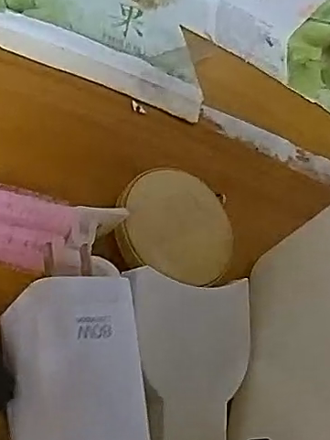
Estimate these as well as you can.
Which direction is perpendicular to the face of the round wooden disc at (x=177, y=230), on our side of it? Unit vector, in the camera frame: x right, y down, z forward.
[0.47, -0.42, -0.78]
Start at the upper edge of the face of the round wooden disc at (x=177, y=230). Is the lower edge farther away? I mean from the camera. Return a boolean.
False
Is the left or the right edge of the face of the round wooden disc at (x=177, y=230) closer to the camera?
Left.
